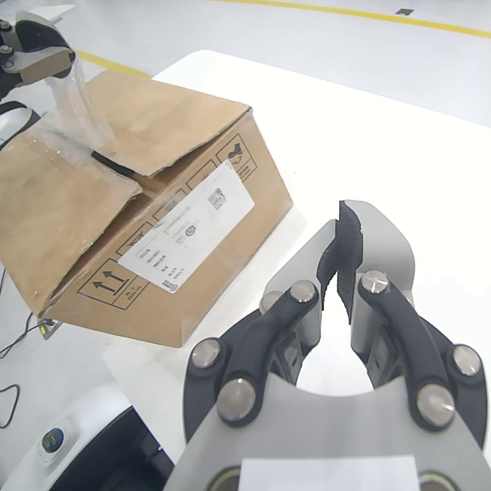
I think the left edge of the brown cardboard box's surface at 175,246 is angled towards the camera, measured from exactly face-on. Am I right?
yes
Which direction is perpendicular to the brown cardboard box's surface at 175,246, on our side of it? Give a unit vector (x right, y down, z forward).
[0.66, 0.43, -0.61]
